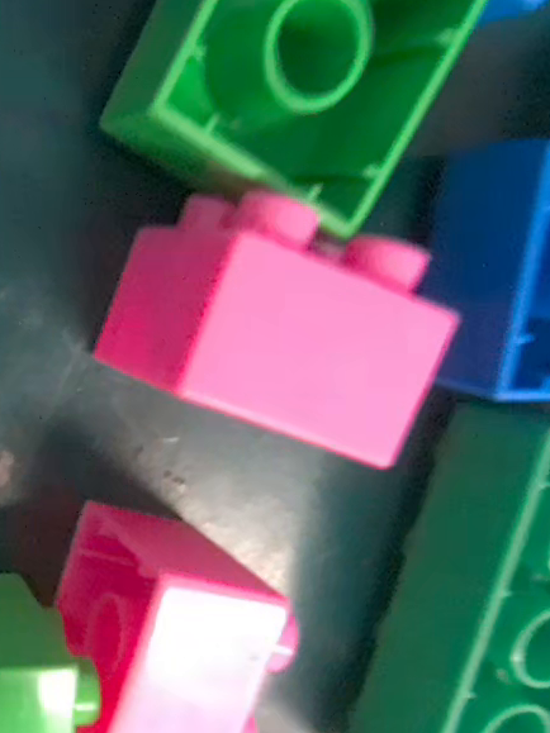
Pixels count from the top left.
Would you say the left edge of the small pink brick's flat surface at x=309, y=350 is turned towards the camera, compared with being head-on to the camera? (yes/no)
yes
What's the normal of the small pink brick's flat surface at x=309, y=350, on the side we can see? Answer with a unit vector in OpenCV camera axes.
(0.47, 0.24, -0.85)
